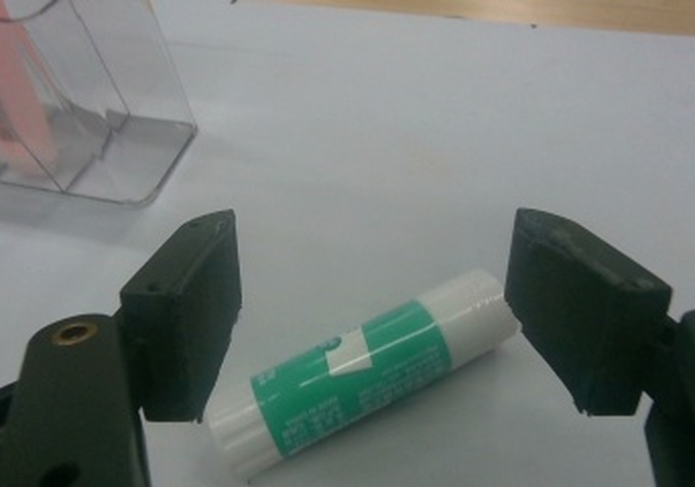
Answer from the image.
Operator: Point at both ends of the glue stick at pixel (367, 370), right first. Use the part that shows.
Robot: (506, 295) and (219, 448)
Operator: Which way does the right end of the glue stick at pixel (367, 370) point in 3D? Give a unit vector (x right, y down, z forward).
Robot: [0.88, -0.39, 0.26]
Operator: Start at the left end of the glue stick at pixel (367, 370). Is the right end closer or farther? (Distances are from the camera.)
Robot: farther
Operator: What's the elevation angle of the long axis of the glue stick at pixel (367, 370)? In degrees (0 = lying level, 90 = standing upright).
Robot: 1 deg
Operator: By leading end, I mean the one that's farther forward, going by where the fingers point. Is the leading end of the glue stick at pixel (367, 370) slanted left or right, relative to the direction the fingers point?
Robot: right
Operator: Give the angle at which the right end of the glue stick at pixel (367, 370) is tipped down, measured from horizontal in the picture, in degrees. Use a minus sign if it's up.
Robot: -28
